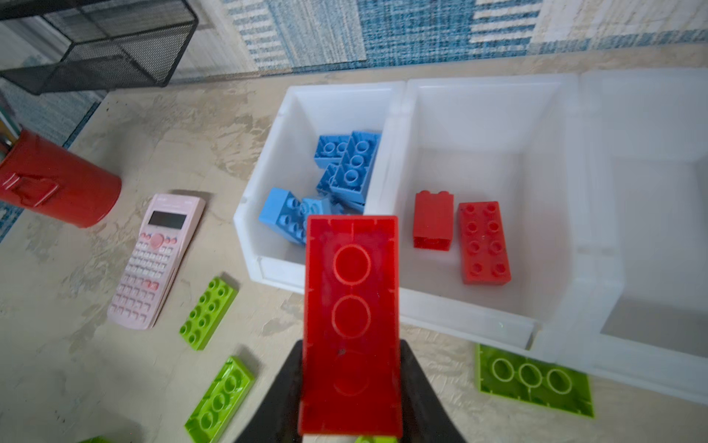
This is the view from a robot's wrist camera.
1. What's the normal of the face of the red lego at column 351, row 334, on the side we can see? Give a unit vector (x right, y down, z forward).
[-0.07, -0.17, -0.98]
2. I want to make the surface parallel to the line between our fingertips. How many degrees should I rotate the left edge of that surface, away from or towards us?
turn it towards us by 5 degrees
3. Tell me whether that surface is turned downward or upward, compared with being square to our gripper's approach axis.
upward
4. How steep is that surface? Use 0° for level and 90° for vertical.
18 degrees
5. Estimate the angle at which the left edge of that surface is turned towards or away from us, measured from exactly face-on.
away from us by 5 degrees
